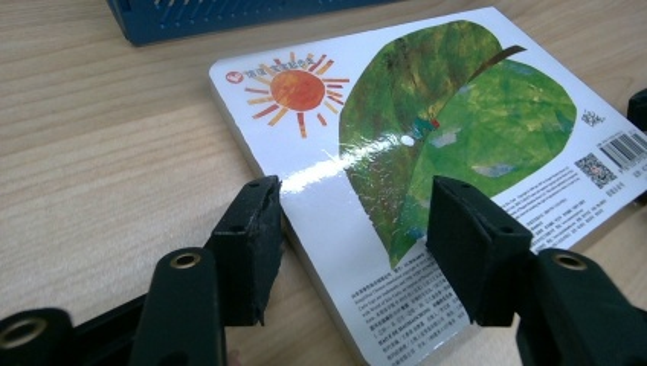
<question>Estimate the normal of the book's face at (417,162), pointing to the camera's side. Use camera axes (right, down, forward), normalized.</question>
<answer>x=0.17, y=-0.49, z=-0.86</answer>
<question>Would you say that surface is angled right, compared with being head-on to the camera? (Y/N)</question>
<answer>Y</answer>
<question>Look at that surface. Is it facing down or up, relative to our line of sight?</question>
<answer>Up.</answer>
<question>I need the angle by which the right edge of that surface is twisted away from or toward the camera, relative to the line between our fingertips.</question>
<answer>Away from the camera by 10°.</answer>
